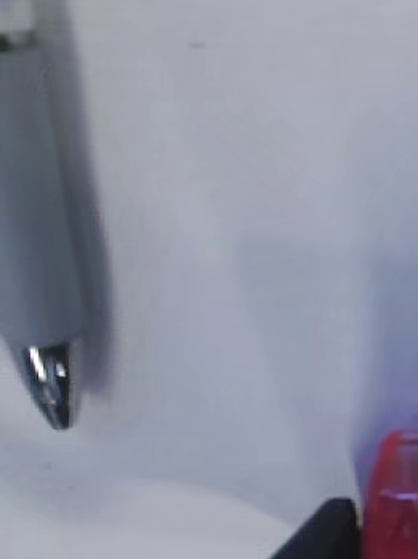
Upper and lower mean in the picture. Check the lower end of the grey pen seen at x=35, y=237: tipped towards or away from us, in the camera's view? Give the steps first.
Ends: lower x=50, y=429; upper x=20, y=31
Axis, upper to lower (right, down, forward): (-0.04, 0.89, 0.46)
Result: Away from us.
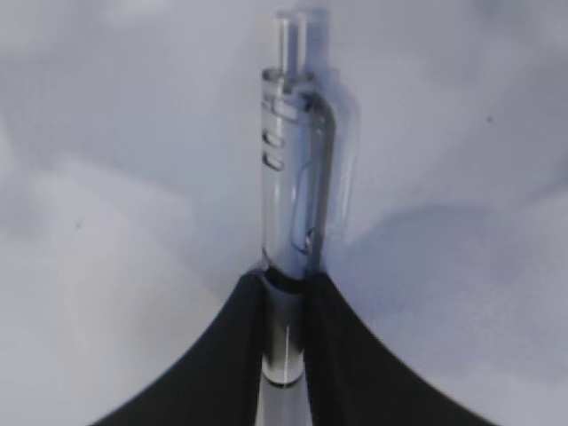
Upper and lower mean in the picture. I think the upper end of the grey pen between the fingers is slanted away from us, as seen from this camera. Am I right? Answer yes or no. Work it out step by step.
Ends: upper x=298, y=12; lower x=284, y=385
Axis, lower to upper (right, down, forward): (0.03, -0.91, -0.41)
Result: No.
